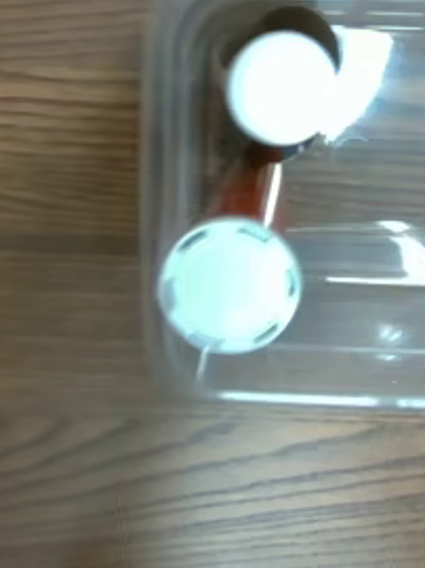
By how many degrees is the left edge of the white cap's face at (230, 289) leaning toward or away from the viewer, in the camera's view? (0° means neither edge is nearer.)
7° away from the viewer

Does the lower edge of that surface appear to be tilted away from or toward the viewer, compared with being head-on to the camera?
away from the viewer

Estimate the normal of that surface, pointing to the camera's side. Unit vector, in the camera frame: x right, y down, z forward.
x=-0.14, y=0.30, z=-0.94

